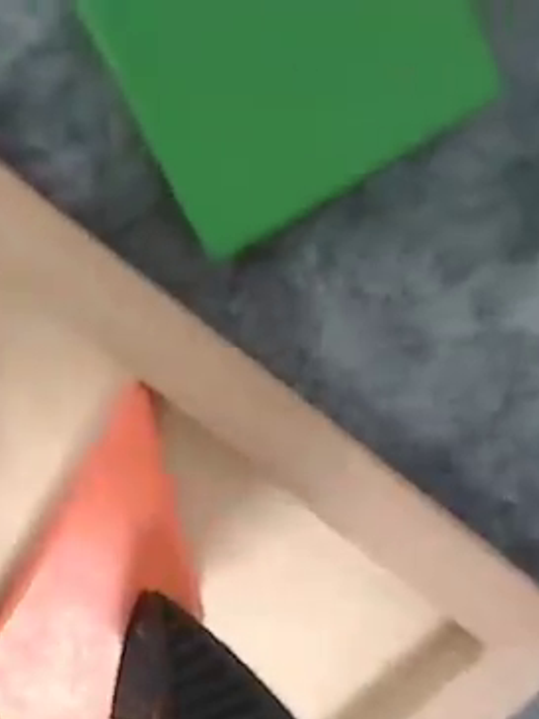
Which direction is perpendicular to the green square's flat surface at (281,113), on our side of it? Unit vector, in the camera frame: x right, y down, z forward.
x=0.10, y=0.25, z=-0.96
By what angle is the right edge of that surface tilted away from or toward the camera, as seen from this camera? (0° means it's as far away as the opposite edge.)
away by 6 degrees
